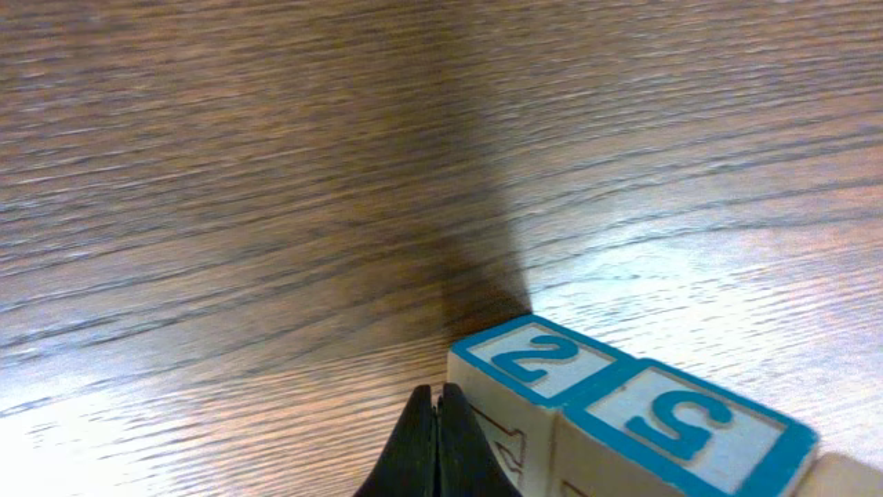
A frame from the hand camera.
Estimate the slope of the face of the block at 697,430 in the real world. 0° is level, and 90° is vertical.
89 degrees
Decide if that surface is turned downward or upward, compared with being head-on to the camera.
Up
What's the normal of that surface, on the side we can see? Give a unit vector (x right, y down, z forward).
[0.01, -0.96, -0.28]
